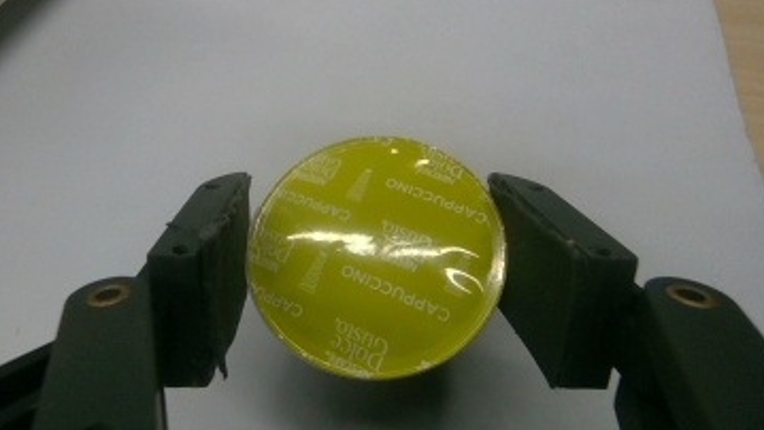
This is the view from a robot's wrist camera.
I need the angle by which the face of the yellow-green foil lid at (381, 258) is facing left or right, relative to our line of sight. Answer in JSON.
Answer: {"direction": "left", "degrees": 2}
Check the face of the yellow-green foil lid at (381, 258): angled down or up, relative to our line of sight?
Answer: Up
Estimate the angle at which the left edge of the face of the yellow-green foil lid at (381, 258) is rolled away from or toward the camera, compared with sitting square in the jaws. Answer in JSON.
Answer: {"direction": "away", "degrees": 9}
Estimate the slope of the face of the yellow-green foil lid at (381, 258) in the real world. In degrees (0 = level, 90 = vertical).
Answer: 14°
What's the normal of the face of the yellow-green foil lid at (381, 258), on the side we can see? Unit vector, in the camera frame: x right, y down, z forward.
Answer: (-0.03, -0.31, -0.95)
